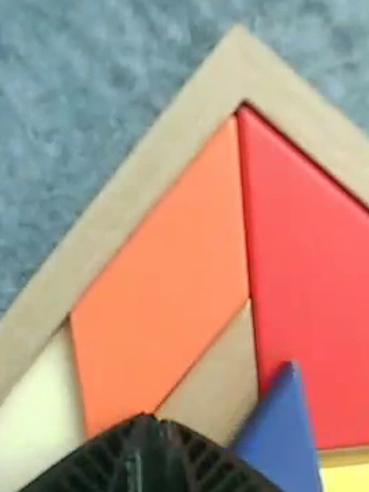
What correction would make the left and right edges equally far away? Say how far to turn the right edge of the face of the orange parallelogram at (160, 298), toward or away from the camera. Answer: turn it 3° away from the camera
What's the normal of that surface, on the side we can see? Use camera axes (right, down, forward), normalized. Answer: x=-0.01, y=0.01, z=-1.00
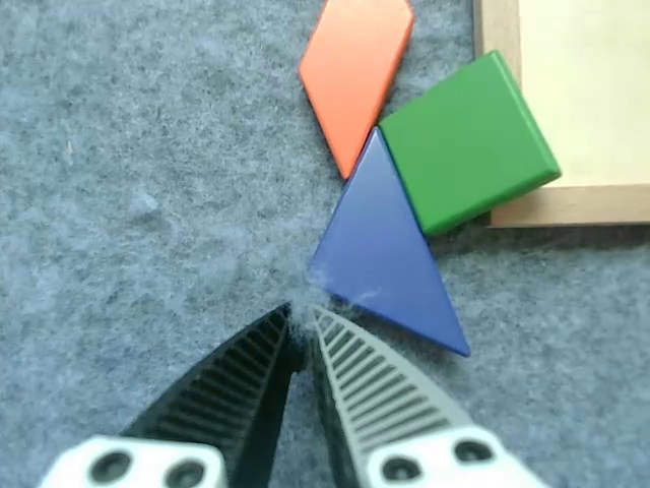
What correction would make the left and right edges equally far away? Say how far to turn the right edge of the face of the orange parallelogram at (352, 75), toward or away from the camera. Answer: turn it 3° away from the camera
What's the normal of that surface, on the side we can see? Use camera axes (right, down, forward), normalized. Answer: x=-0.11, y=-0.04, z=-0.99
